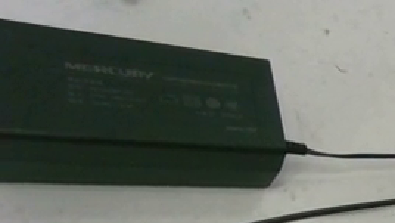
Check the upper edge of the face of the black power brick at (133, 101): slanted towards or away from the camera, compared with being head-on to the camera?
Away
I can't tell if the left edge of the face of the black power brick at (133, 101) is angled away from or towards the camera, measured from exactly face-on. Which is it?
Towards
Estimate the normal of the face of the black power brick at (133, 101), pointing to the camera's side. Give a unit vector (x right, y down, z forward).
[0.19, -0.57, -0.80]
